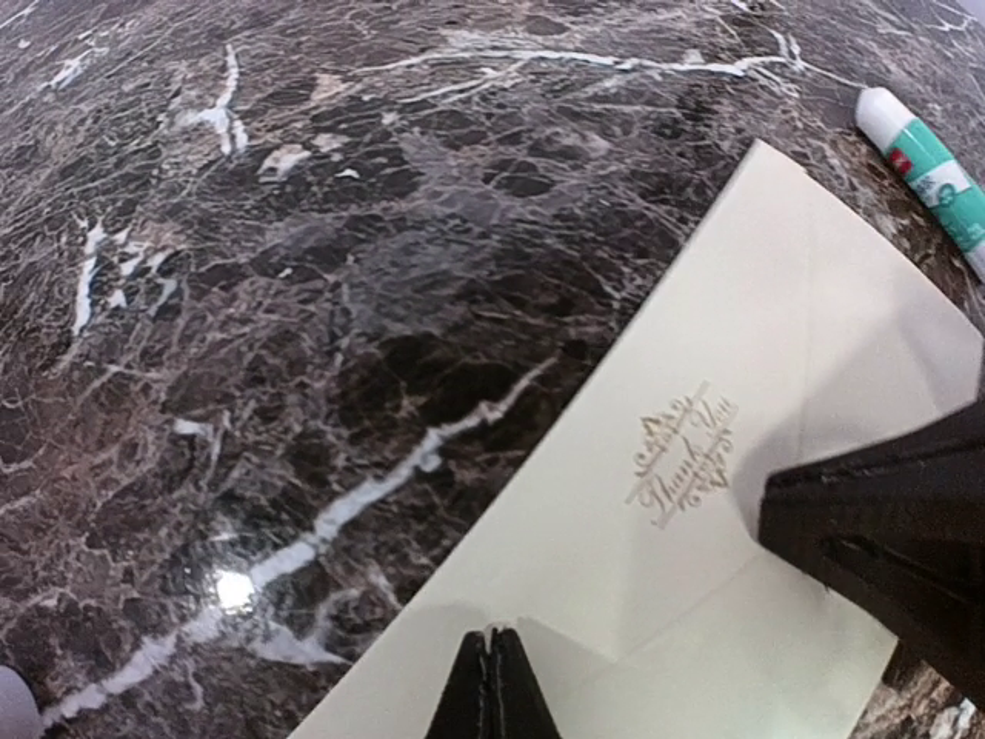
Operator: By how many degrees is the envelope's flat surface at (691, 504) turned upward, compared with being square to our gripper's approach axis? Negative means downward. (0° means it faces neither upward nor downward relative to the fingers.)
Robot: 45
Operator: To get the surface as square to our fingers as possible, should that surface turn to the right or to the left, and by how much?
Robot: Turn it 3 degrees to the left
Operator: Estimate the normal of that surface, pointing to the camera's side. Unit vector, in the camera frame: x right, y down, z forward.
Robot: x=0.04, y=-0.36, z=-0.93
